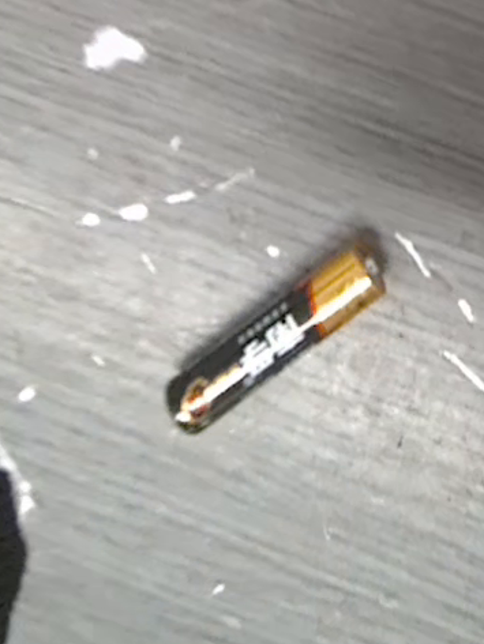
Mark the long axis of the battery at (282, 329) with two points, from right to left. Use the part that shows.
(386, 249) and (170, 415)
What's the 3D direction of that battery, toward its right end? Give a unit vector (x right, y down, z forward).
[0.78, -0.53, -0.33]
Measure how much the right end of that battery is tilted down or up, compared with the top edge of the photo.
38 deg up
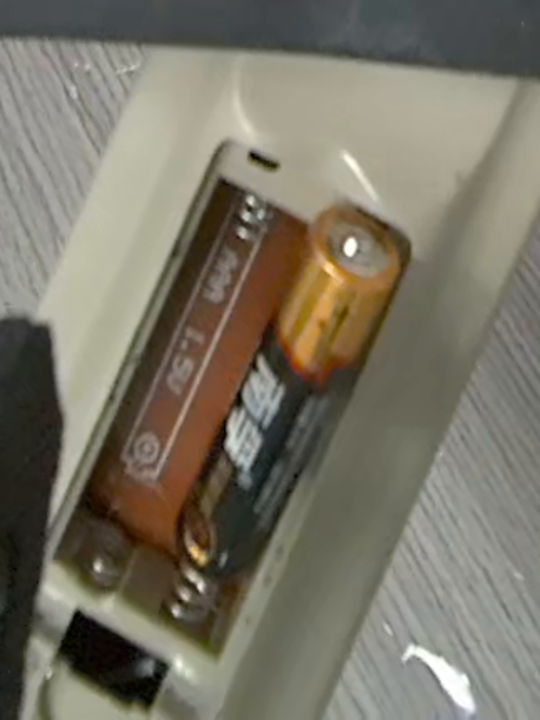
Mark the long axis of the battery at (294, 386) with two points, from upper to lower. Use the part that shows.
(374, 219) and (203, 576)
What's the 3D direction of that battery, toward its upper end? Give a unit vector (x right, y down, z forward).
[0.41, -0.74, -0.54]
